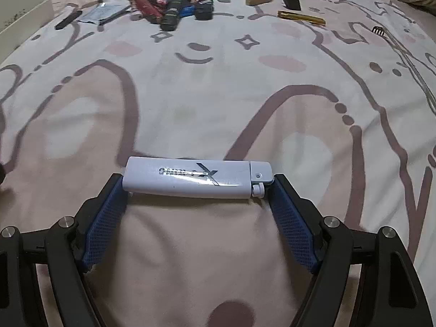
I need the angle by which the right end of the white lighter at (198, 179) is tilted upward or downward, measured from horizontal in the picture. 3° downward.
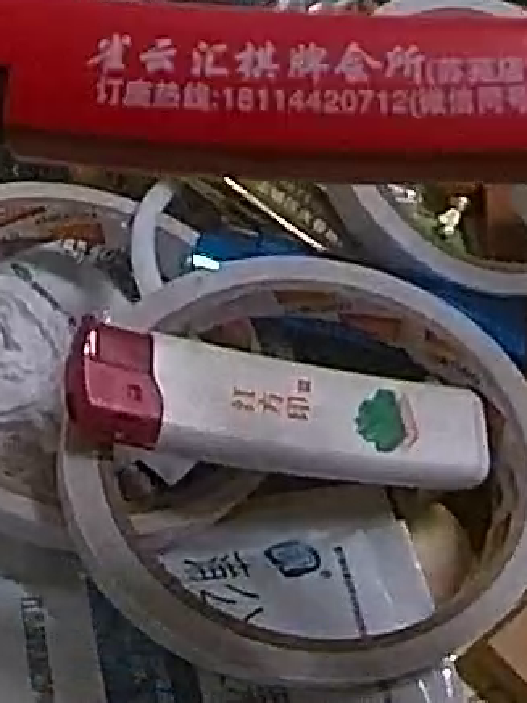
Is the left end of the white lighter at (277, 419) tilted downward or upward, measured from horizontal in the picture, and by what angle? 10° upward.
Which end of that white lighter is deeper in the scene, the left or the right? The right end.
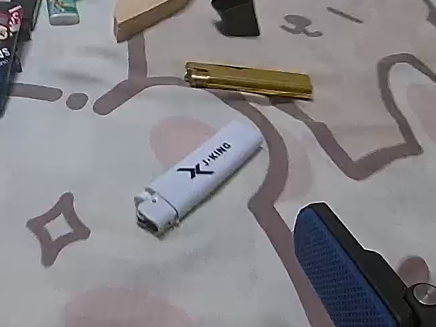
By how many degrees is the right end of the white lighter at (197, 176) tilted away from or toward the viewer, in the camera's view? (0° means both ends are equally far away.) 34° away from the viewer.
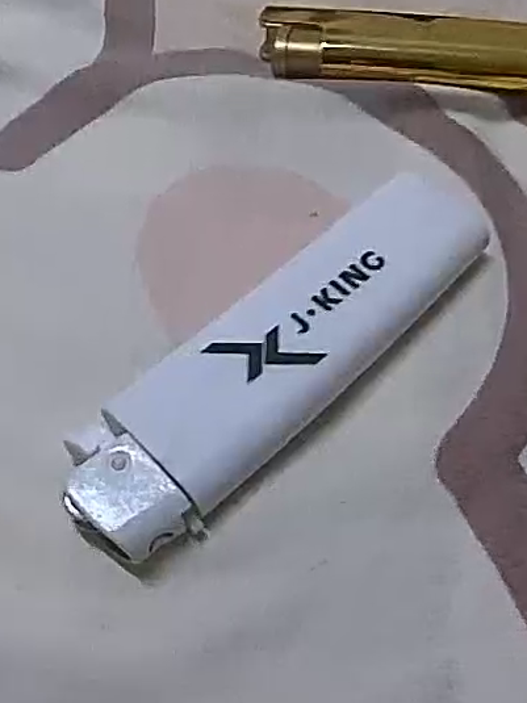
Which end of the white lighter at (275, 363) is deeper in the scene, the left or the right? The right end.
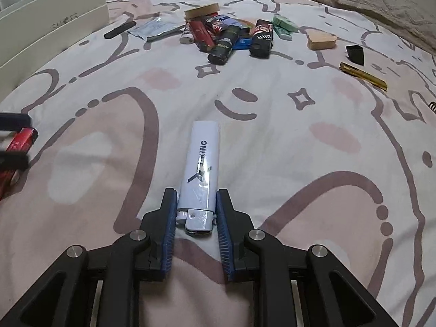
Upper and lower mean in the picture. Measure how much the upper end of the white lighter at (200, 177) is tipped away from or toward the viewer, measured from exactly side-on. 34° away from the viewer.
